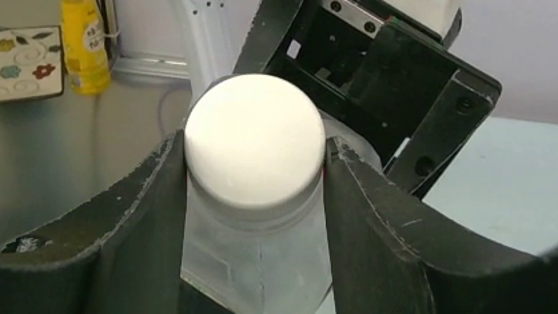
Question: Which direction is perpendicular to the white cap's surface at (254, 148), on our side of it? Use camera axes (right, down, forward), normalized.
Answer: x=0.02, y=-0.41, z=-0.91

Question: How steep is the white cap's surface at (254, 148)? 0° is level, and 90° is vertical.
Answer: 19 degrees

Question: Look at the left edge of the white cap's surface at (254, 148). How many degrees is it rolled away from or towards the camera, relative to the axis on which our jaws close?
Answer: 0 degrees

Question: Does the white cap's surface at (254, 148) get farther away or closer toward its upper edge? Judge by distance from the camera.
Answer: farther away

